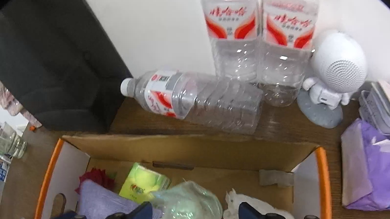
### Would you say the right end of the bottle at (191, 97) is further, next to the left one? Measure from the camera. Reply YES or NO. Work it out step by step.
Ends: right (259, 116); left (121, 84)
Axis, left to right (right, down, forward): x=0.90, y=0.24, z=-0.36
Result: NO

